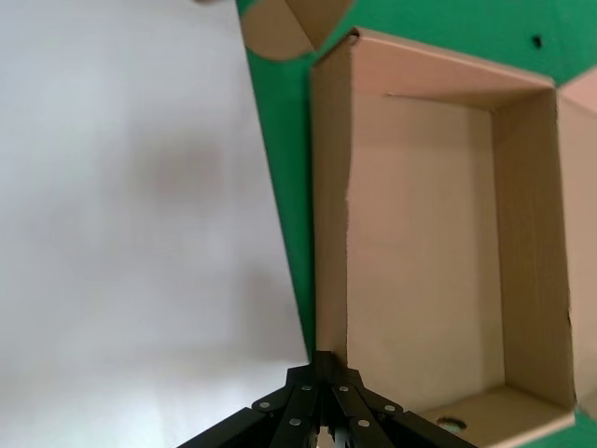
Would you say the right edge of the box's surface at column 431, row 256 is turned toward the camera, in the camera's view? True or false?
False
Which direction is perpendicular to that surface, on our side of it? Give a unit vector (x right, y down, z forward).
[0.39, -0.04, -0.92]
